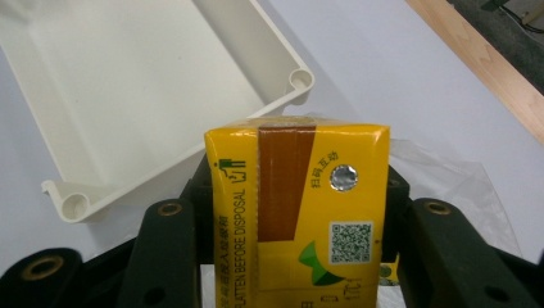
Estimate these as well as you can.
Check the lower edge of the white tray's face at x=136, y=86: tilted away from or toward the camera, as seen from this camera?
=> toward
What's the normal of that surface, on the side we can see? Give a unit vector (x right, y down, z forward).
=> x=0.04, y=-0.29, z=-0.96
